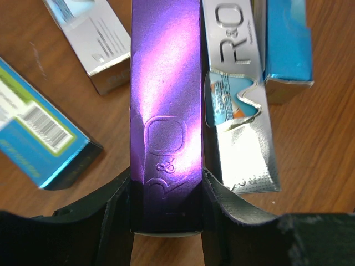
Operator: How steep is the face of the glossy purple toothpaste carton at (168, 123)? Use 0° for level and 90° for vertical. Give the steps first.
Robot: Normal (right, down, forward): (0.01, -0.13, -0.99)
Up: (0.07, -0.24, -0.97)
Result: 7°
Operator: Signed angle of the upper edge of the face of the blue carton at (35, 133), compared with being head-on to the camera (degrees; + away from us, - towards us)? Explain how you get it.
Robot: Normal (right, down, forward): (0.07, -0.23, -0.97)
Result: 15
